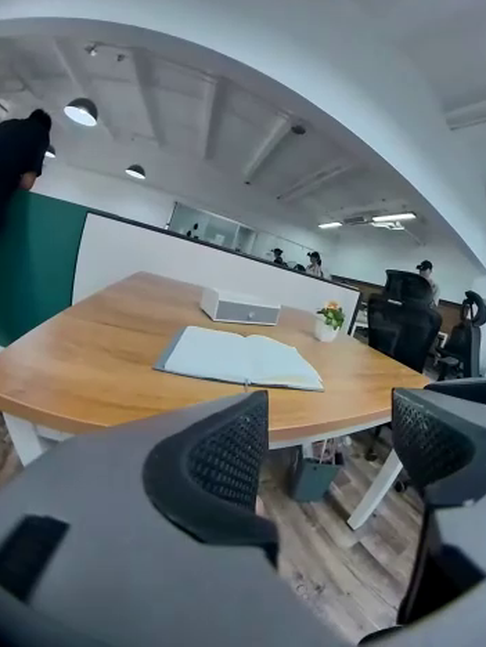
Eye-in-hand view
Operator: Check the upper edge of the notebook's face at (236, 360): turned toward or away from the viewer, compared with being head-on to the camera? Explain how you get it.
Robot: Normal (right, down, forward): [0.22, -0.93, -0.29]
Result: away
